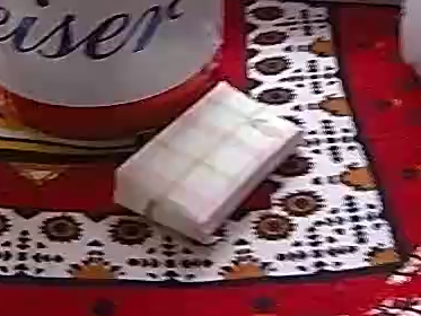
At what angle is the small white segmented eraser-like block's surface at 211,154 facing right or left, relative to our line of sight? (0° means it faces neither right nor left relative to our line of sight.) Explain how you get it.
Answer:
Normal (right, down, forward): [0.04, -0.71, -0.71]
Result: 3 deg right
